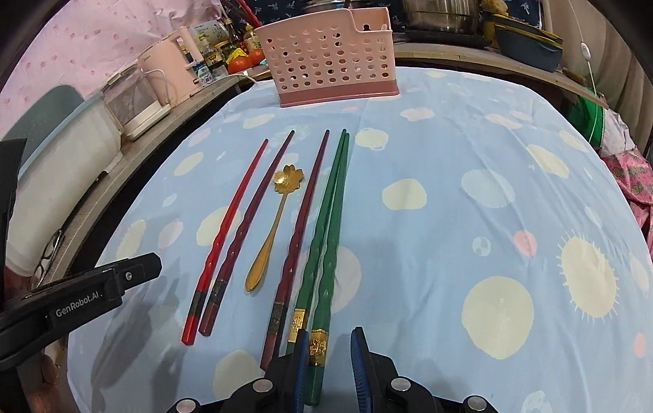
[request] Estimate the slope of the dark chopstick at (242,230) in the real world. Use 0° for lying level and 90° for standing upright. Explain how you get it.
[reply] Ends: upper (293,130); lower (203,335)
Axis, lower to upper (right, down, forward): (0.16, -0.70, 0.69)
Up: (-0.22, -0.71, -0.67)
Result: 0°
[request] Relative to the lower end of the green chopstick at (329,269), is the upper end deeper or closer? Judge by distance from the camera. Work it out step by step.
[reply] Ends: upper (347,133); lower (310,405)
Axis, lower to upper (right, down, forward): (0.12, -0.69, 0.71)
Result: deeper
